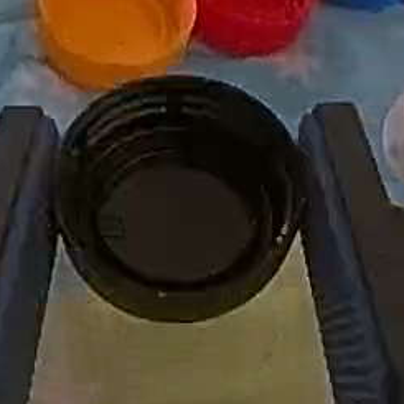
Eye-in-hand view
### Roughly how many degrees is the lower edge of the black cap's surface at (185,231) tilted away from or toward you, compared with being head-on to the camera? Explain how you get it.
Normal (right, down, forward): (0.09, -0.15, -0.98)
Result: Toward by 7°

